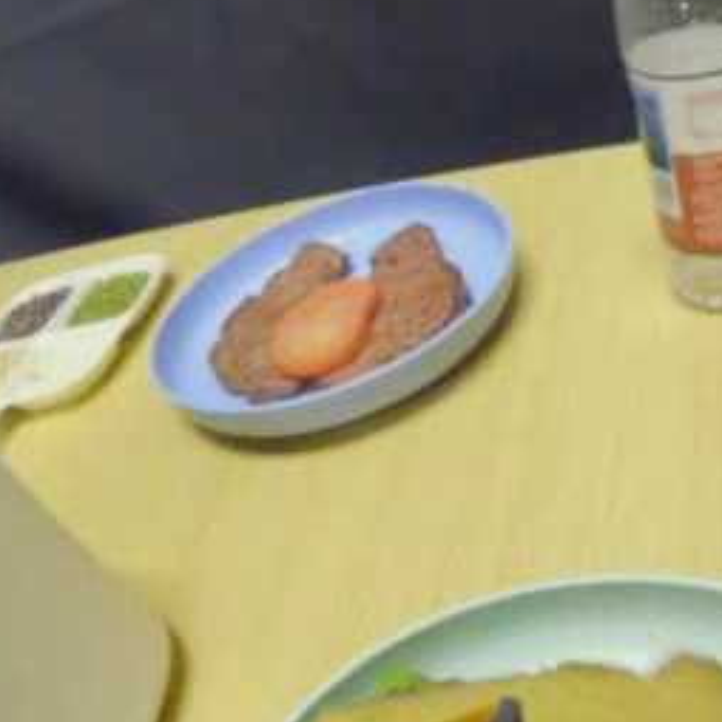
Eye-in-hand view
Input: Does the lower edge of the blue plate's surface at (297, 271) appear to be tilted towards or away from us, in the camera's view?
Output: towards
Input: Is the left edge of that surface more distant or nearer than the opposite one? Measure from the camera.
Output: more distant
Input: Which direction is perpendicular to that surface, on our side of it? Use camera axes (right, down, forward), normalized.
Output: (-0.38, -0.74, -0.56)
